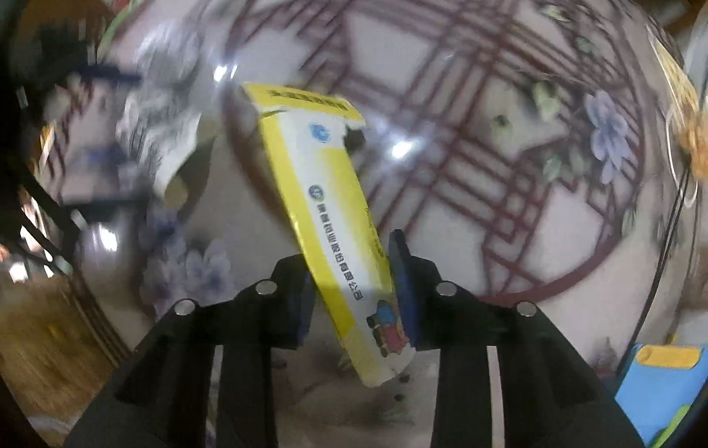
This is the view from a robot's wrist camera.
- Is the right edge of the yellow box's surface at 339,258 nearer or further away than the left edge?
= Further away.
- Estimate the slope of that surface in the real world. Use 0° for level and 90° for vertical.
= 33°.
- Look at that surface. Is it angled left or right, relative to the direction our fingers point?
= Right.
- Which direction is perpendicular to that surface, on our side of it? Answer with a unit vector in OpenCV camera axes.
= (0.50, -0.08, -0.86)
